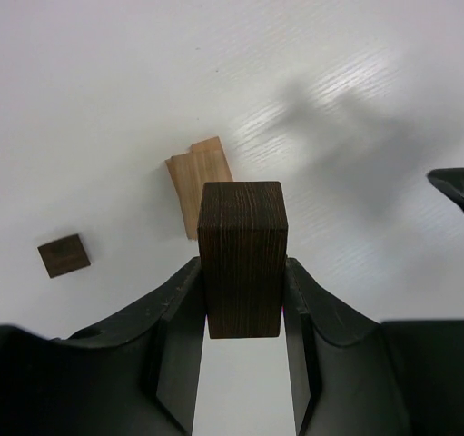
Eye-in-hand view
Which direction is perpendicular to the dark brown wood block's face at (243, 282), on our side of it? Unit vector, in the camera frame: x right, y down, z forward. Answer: x=-0.03, y=0.59, z=-0.81
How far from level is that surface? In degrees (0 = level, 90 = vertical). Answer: 26°
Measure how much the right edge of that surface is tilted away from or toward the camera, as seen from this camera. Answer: 0°
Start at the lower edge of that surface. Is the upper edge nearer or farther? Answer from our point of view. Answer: nearer
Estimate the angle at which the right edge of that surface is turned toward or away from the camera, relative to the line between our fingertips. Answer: away by 1°
